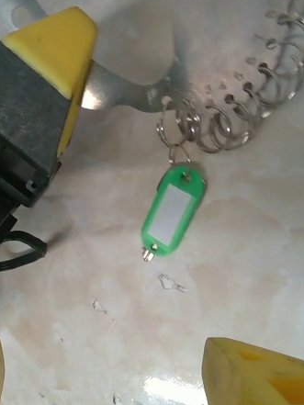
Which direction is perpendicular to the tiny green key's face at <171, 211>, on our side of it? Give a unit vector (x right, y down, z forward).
(-0.53, -0.03, -0.85)
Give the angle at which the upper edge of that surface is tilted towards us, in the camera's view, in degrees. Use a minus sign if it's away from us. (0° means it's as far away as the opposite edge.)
0
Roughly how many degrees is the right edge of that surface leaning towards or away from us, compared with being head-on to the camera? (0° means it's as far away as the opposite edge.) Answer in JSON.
{"direction": "towards", "degrees": 29}
